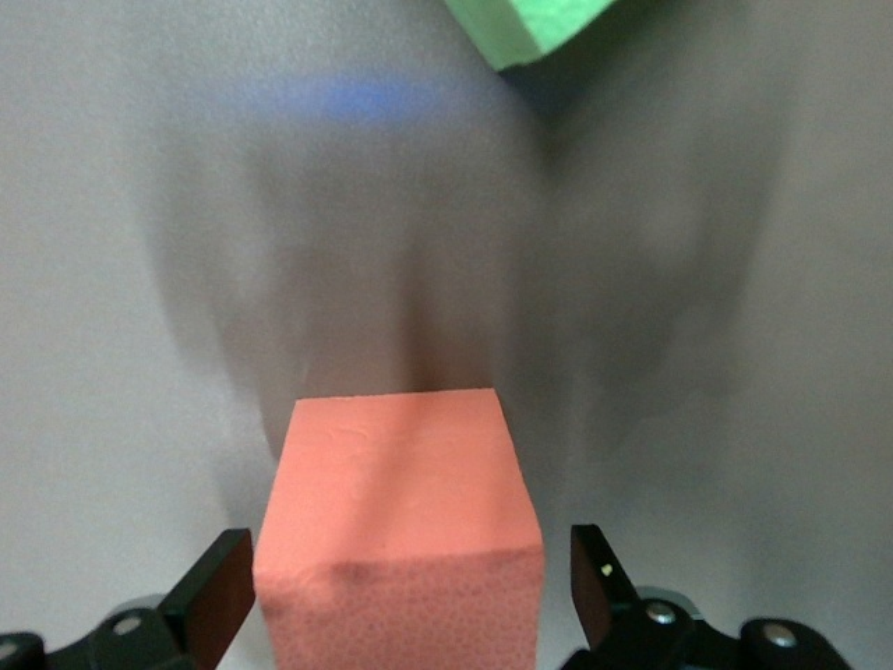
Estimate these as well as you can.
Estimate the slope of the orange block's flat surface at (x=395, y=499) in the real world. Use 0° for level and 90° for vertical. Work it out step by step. Normal (right, down, forward): [-0.01, -0.90, -0.43]
Up: [0.07, 0.42, -0.90]
Result: 90°
